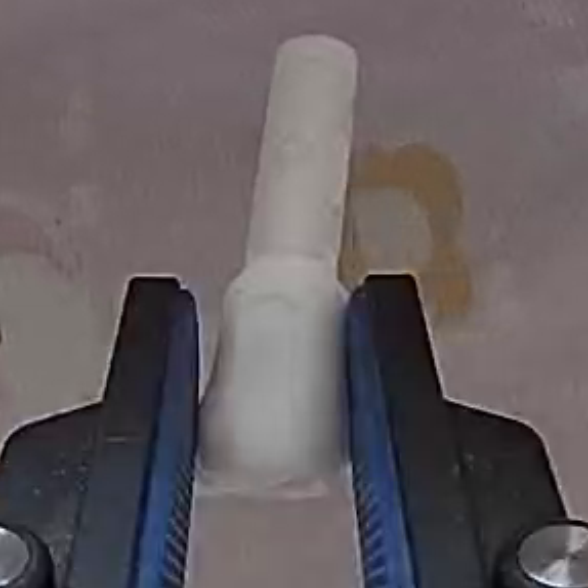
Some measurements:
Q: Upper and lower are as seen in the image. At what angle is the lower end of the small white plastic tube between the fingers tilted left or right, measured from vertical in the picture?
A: left by 5 deg
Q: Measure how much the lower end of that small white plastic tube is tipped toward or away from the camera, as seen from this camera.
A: toward the camera by 41 deg
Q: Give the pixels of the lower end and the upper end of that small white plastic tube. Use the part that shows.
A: (271, 493) and (313, 36)
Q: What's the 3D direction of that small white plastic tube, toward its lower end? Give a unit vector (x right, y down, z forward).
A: (-0.07, 0.79, -0.61)
